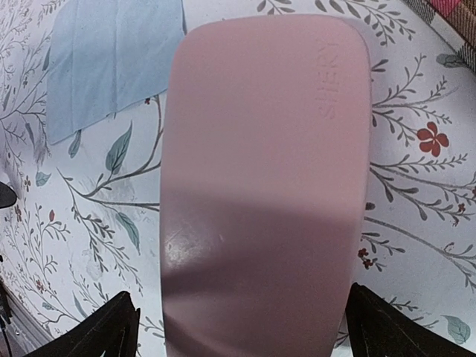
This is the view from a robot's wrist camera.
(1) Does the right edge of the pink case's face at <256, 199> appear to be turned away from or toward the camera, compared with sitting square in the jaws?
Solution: Toward.
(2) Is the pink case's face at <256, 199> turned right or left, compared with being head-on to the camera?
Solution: Left.
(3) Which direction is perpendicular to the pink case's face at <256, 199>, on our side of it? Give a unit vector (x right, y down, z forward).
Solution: x=-0.30, y=0.03, z=-0.95
